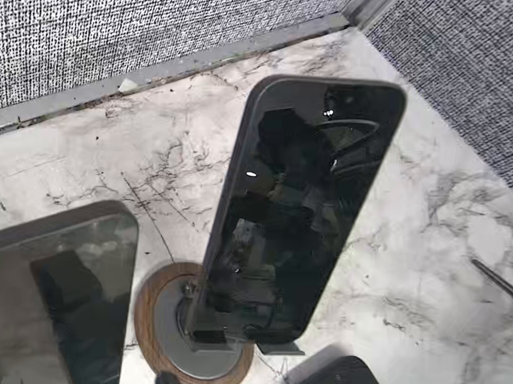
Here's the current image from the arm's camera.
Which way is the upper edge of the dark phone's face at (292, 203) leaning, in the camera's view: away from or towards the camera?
towards the camera
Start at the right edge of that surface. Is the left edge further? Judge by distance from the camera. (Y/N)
N
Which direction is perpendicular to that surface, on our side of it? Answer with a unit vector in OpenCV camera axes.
x=0.45, y=0.46, z=-0.77
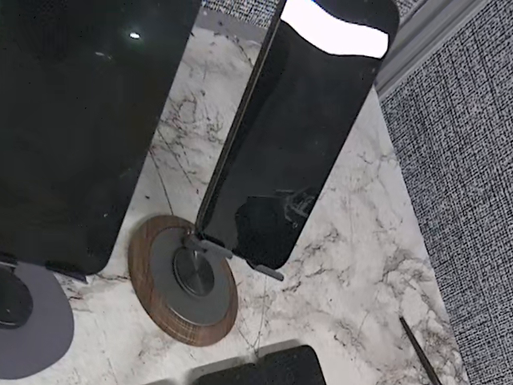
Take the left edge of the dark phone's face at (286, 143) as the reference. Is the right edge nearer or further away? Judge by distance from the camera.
further away
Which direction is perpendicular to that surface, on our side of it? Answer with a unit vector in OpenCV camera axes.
x=0.39, y=0.32, z=-0.87
